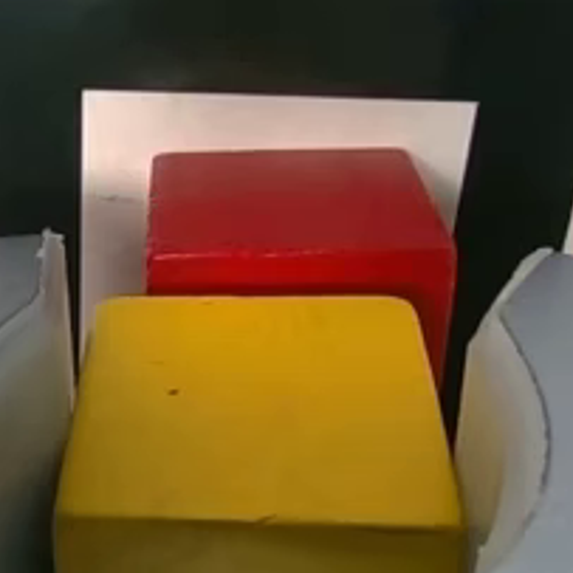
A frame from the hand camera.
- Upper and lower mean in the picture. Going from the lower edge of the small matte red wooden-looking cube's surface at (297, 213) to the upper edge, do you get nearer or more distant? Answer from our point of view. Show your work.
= Normal (right, down, forward): x=0.03, y=-0.90, z=-0.44
Result: more distant
